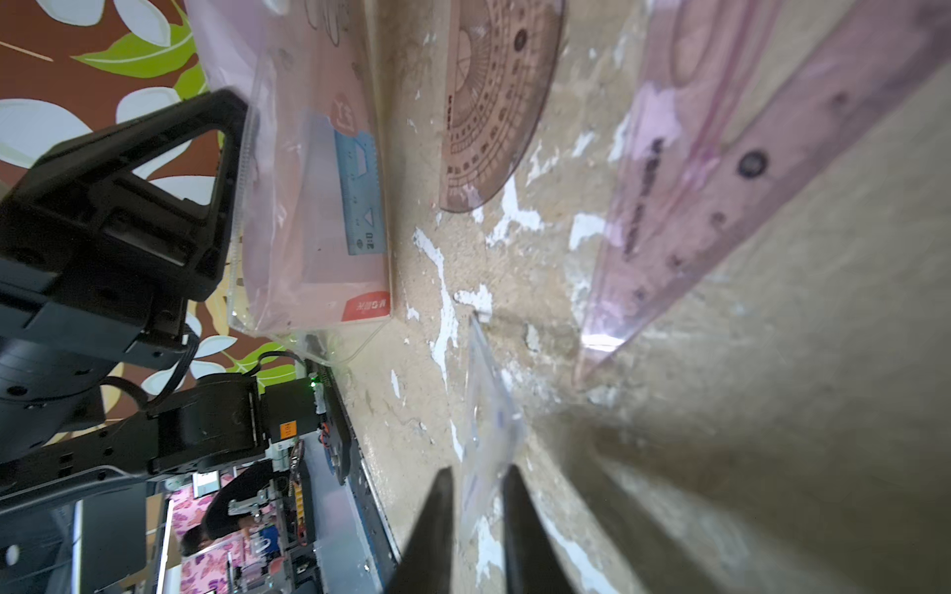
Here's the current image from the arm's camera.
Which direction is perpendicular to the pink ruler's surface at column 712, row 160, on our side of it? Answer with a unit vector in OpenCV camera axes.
x=-0.82, y=0.11, z=-0.56
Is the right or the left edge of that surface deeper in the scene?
the left edge
